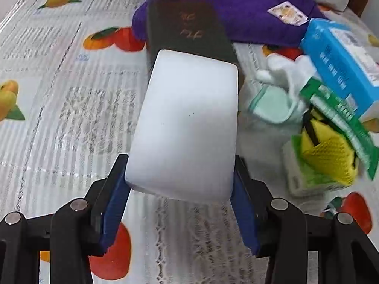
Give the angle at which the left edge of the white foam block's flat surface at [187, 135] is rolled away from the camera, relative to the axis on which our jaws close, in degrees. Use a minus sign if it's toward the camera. -7
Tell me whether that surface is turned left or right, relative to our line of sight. Right.
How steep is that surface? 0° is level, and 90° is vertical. 14 degrees.
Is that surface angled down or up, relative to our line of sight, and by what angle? 17 degrees up.
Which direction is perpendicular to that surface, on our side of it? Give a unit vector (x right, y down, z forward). (0.19, -0.25, -0.95)
